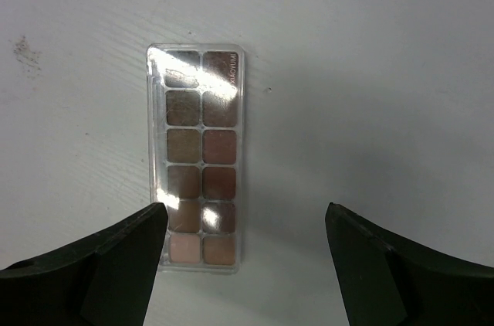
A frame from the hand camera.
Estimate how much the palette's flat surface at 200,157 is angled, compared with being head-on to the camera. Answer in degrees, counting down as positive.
10

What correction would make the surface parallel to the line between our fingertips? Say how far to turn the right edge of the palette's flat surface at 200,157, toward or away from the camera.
Turn it 2° away from the camera

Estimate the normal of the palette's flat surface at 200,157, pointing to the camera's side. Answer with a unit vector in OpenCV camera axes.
(-0.05, 0.18, -0.98)

